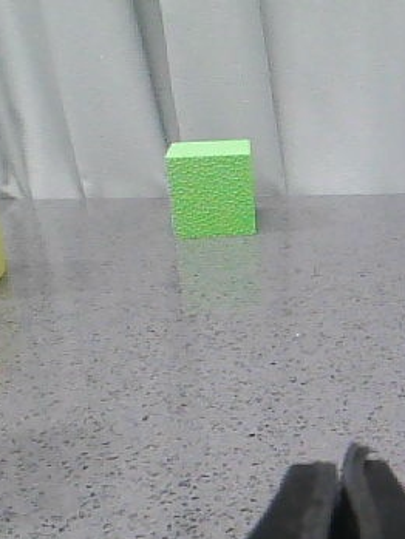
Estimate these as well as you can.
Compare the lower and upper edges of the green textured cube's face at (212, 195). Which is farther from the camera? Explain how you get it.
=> Normal (right, down, forward): (-0.02, 0.34, -0.94)
Result: the lower edge
